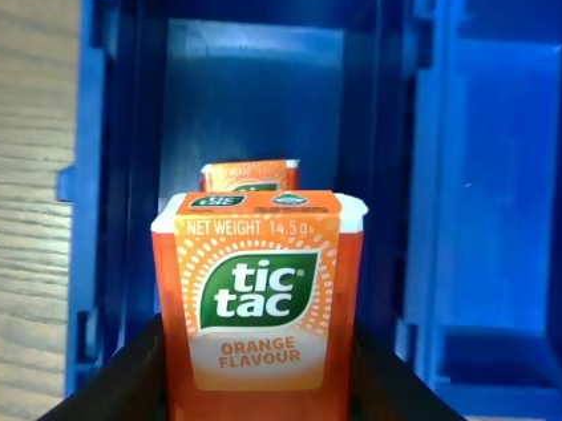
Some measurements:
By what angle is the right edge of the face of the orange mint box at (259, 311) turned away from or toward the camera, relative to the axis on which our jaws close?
away by 4°
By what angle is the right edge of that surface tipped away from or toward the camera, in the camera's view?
away by 2°
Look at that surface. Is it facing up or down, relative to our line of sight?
down
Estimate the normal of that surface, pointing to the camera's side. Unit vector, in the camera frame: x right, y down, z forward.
(0.08, 0.28, -0.96)
